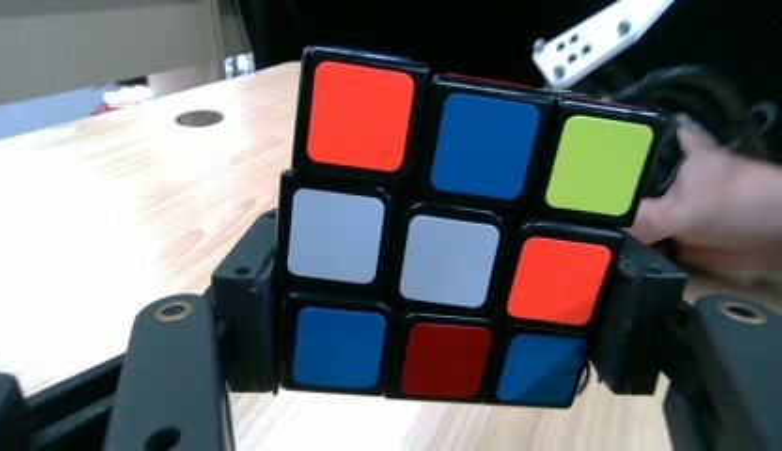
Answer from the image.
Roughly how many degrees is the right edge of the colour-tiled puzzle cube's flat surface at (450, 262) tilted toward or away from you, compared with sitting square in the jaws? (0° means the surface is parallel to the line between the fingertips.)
0°

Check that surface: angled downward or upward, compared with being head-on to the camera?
Down

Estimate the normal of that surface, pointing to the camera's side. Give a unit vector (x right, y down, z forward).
(0.02, 0.24, -0.97)

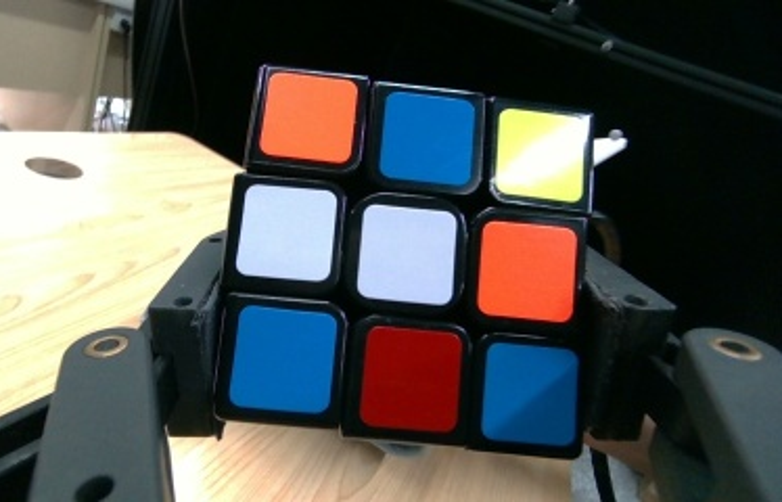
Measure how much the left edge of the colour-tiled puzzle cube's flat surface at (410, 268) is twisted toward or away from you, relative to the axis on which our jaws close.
1° away

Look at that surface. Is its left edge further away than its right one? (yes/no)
No

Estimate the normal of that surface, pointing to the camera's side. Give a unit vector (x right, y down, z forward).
(0.10, -0.10, -0.99)

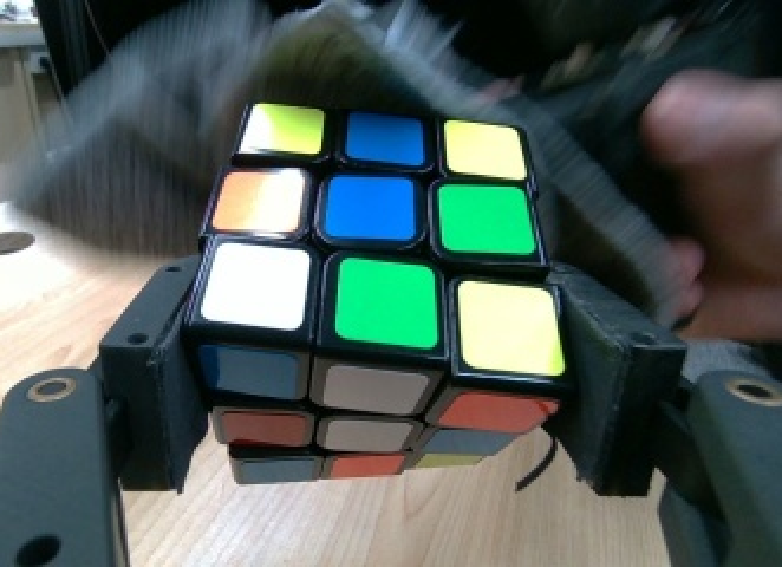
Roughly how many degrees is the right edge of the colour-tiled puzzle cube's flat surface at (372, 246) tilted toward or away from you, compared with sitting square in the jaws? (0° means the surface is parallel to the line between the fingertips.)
1° away

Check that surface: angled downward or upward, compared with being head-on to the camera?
Up

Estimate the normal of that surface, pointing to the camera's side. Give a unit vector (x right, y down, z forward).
(0.15, -0.56, -0.81)

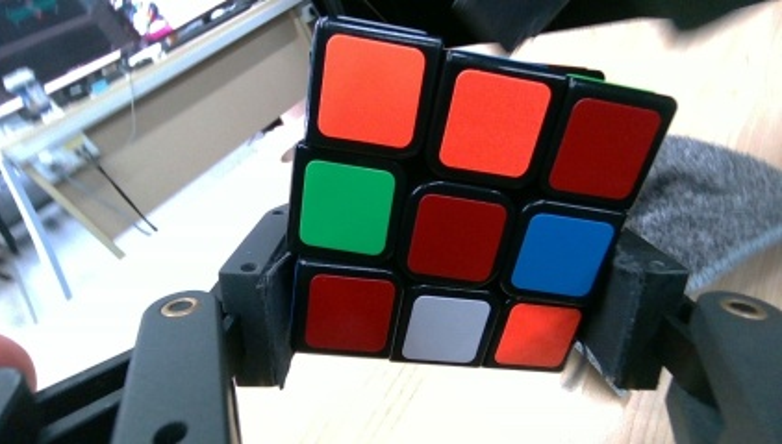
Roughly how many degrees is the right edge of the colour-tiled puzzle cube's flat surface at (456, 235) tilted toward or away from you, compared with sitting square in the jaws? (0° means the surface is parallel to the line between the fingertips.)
1° toward

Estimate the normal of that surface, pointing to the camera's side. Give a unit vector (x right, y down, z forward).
(-0.01, 0.34, -0.94)

